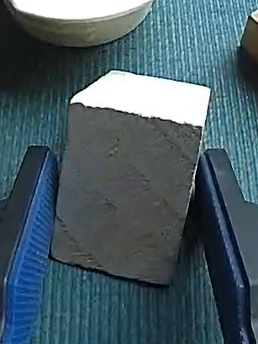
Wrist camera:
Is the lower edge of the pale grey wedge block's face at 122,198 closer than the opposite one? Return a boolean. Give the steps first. Normal (right, down, forward): x=-0.19, y=0.37, z=-0.91
Result: False
